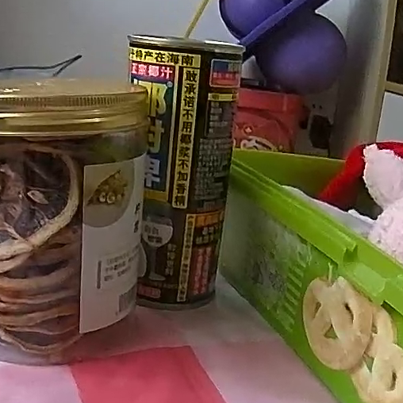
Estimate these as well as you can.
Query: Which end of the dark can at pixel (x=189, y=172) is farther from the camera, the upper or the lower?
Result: Lower.
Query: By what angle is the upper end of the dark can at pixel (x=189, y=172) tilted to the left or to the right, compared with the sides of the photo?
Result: Right by 1°.
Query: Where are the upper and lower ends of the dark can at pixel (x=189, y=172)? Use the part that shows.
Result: (x=190, y=36) and (x=184, y=309)
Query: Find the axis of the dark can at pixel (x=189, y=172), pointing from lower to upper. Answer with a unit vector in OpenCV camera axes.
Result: (0.05, -0.95, -0.30)
